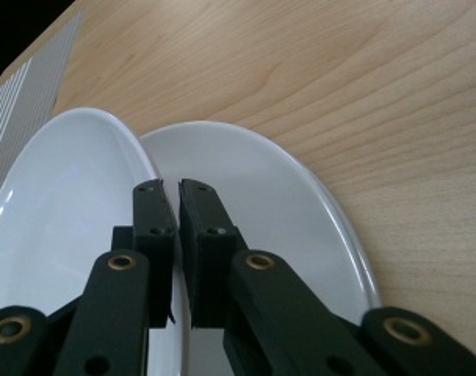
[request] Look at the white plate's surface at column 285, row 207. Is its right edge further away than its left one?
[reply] no
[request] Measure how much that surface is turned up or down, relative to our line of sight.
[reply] 17 degrees up
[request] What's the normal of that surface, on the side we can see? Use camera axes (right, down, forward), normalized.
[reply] (-0.55, -0.31, -0.77)
